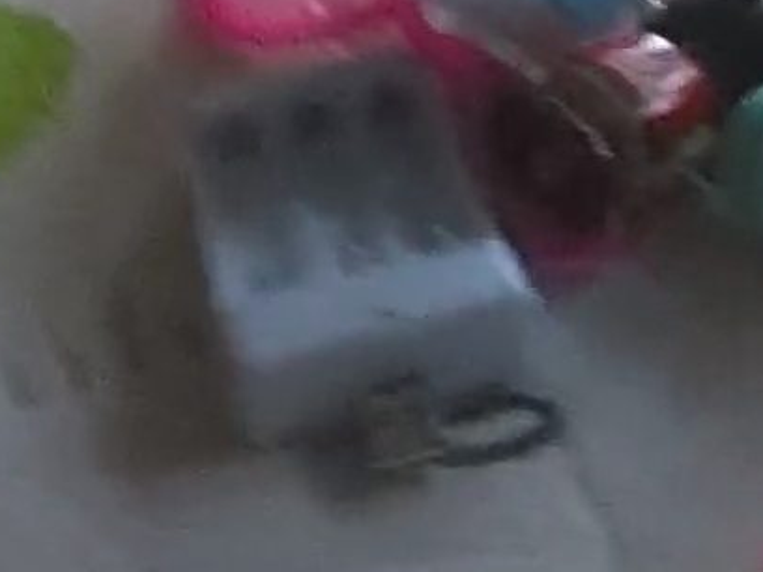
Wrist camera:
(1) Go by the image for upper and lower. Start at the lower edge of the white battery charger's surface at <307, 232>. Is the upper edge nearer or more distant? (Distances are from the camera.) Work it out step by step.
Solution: Normal (right, down, forward): (-0.15, -0.73, -0.67)
Result: more distant
